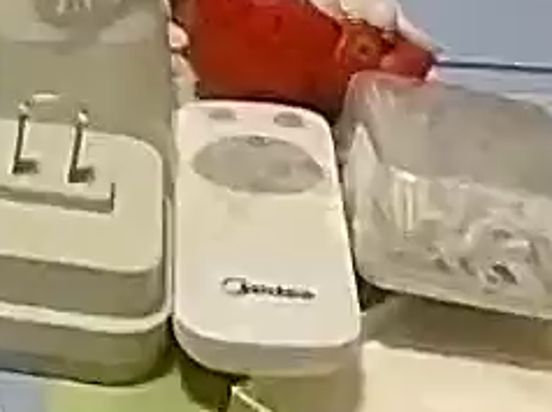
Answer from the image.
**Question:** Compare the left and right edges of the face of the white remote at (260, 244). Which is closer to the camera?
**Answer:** The left edge

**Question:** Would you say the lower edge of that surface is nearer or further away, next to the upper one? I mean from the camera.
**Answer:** Nearer

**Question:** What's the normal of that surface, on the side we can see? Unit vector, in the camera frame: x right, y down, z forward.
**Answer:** [0.10, -0.86, -0.49]

